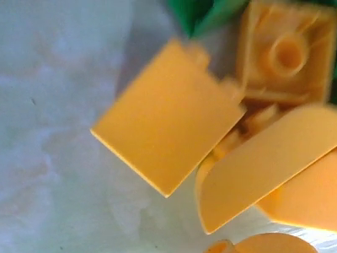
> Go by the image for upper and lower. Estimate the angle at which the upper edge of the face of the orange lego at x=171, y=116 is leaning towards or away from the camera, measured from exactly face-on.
3° away
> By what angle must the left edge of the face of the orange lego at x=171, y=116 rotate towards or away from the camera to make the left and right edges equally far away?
0°
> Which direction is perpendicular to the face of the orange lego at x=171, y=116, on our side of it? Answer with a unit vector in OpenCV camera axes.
[-0.01, -0.03, -1.00]
